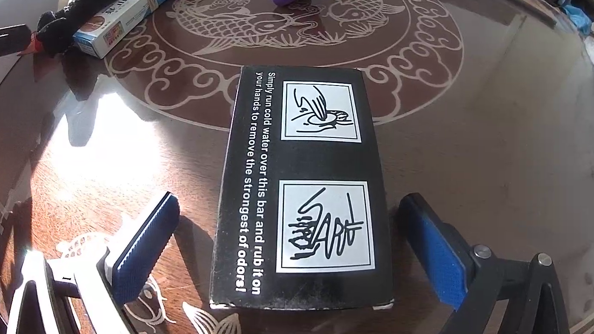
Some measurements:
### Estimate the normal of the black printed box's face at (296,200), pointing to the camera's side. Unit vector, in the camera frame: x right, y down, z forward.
[0.03, -0.44, -0.90]

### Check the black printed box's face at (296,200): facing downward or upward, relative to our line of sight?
Upward

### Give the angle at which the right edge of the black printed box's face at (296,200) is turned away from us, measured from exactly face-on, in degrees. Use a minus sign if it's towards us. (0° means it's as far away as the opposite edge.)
2

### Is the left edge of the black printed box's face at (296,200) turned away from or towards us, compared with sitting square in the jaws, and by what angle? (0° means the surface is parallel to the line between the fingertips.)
0 degrees

